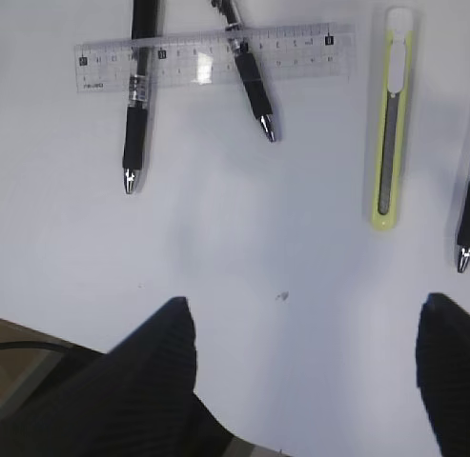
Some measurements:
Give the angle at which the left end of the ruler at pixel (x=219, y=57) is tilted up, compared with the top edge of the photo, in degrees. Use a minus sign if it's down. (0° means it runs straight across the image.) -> -4
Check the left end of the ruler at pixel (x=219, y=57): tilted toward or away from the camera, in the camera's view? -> away
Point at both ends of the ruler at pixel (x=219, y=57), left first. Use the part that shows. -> (x=72, y=67) and (x=354, y=47)
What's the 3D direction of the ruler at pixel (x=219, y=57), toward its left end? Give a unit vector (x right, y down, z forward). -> (-0.97, 0.03, 0.26)
